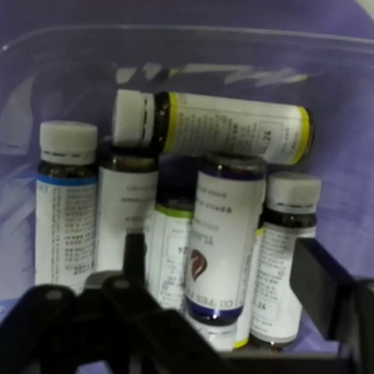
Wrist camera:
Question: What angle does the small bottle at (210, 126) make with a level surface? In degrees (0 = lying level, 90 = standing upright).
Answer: 3 degrees

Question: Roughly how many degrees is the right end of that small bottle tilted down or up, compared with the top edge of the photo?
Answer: down by 5 degrees

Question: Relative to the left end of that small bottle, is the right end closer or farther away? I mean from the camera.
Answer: farther away

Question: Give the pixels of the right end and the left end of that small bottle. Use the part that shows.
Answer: (313, 135) and (113, 118)

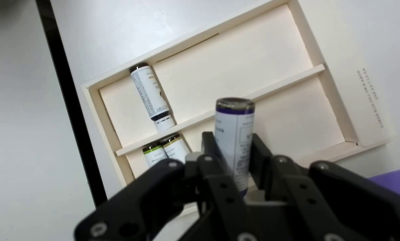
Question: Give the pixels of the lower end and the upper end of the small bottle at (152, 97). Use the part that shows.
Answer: (166, 129) and (137, 64)

